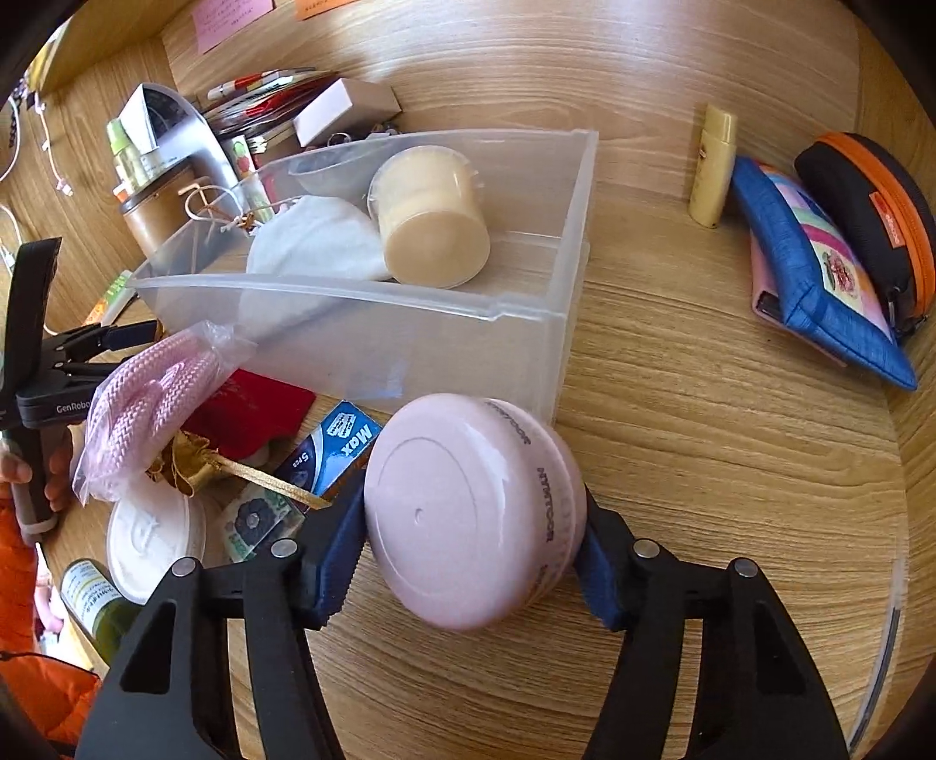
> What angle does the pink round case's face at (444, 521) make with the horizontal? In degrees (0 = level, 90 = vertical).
40 degrees
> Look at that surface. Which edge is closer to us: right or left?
The right edge
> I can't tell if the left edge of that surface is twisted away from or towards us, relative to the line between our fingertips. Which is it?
Away from us
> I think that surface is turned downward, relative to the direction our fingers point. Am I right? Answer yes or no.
No
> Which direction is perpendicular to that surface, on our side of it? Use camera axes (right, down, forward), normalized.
x=-0.62, y=-0.15, z=-0.77
